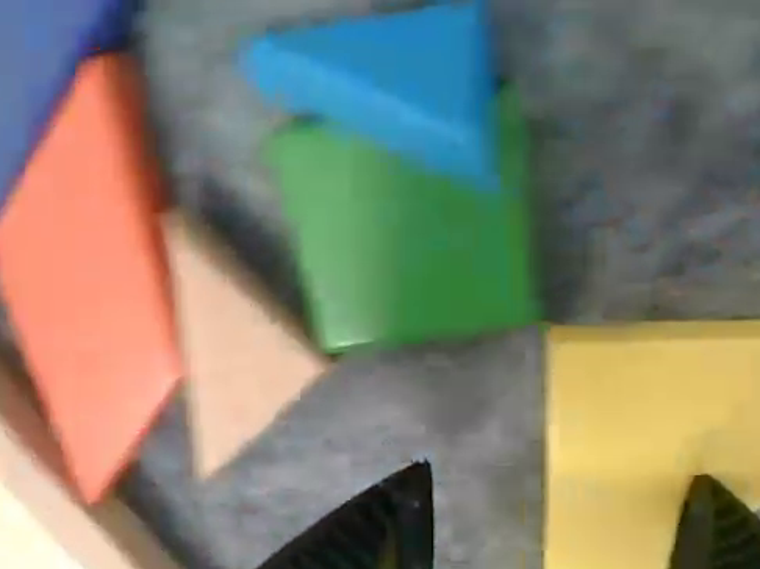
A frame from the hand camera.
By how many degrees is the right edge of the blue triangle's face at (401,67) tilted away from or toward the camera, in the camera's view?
Toward by 5°
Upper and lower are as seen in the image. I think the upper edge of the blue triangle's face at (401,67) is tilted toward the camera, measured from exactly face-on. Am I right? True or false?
False
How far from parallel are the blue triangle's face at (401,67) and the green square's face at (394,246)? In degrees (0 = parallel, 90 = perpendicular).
29°
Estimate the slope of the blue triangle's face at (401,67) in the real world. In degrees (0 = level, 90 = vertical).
30°
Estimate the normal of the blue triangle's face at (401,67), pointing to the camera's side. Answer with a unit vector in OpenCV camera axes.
x=-0.12, y=-0.18, z=-0.98
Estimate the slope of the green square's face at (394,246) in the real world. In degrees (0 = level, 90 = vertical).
1°
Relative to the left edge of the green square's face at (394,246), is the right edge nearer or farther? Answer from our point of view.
Nearer
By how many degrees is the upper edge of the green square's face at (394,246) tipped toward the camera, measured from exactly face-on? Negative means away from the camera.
16
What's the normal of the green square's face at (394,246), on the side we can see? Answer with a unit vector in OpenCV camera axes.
x=-0.18, y=0.31, z=-0.93
